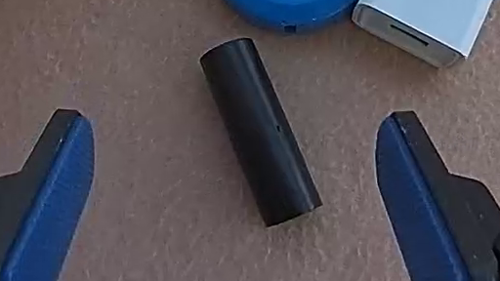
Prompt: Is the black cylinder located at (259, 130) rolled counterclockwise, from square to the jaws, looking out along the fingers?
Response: yes

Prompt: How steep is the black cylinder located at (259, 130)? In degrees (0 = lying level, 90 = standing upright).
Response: 1 degree

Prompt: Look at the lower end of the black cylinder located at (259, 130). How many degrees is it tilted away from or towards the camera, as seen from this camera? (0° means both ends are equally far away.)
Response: towards by 5 degrees

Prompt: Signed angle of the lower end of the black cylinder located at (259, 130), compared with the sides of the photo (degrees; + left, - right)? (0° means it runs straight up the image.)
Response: -23

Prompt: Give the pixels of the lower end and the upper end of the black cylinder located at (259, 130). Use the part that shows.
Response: (296, 217) and (223, 43)

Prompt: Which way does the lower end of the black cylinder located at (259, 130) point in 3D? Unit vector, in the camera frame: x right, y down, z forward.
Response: [0.38, 0.92, -0.08]

